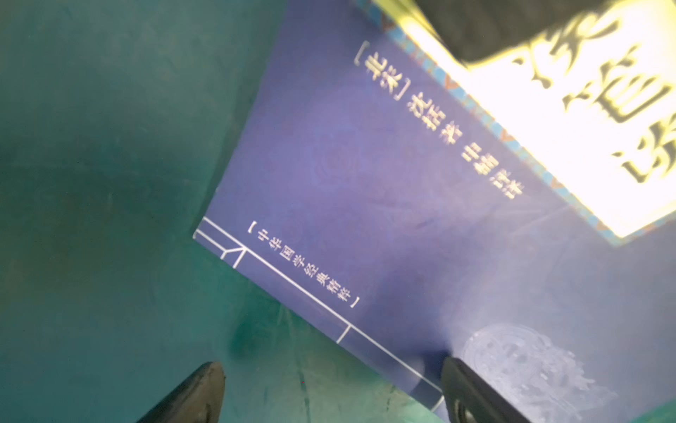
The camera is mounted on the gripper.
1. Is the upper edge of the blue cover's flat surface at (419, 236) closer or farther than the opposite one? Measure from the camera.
Closer
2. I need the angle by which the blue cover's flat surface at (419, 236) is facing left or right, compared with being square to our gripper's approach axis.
Left by 2 degrees
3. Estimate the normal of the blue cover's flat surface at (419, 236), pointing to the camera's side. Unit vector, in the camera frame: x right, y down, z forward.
(-0.02, 0.19, -0.98)
